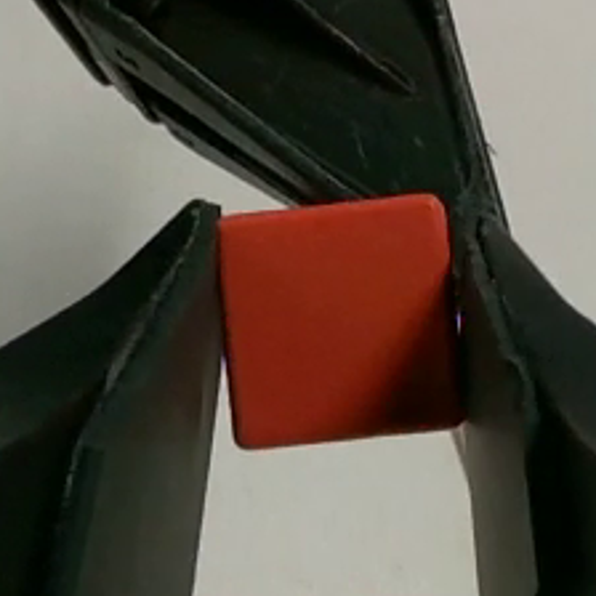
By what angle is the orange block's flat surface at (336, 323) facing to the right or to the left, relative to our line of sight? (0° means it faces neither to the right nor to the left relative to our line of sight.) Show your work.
Normal (right, down, forward): x=-0.08, y=0.07, z=-0.99
Result: To the left by 3°
